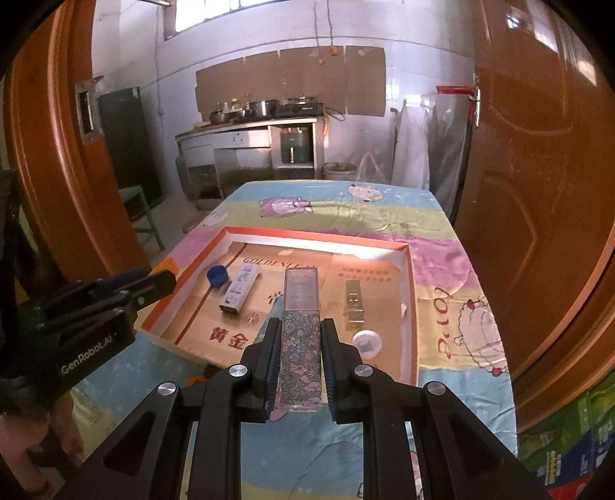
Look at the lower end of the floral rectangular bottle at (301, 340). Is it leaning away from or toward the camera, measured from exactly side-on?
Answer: toward
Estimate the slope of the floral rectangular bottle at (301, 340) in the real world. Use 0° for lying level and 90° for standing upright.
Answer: 8 degrees
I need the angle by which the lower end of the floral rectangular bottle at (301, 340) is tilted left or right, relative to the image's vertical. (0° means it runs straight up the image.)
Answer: right by 1 degree
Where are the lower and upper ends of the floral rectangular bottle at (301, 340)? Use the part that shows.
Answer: (301, 411) and (300, 267)
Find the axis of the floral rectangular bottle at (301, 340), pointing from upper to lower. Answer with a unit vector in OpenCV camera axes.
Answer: x=0.03, y=0.69, z=-0.72
